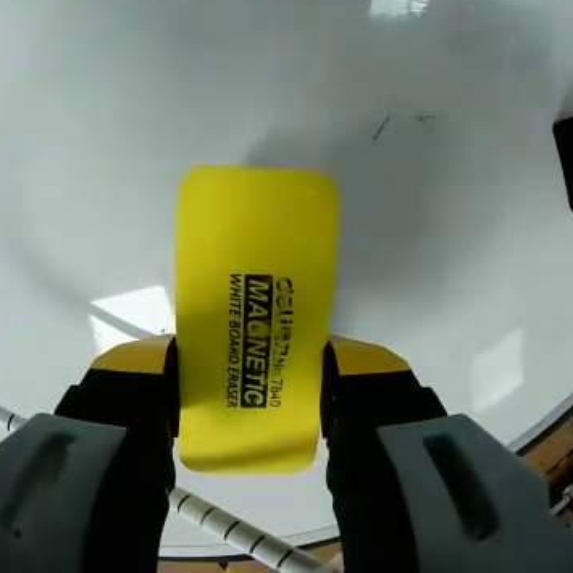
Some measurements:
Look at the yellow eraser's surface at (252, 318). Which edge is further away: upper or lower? Lower
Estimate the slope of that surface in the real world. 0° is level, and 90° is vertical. 3 degrees
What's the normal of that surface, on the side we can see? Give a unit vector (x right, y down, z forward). x=0.14, y=0.18, z=-0.97
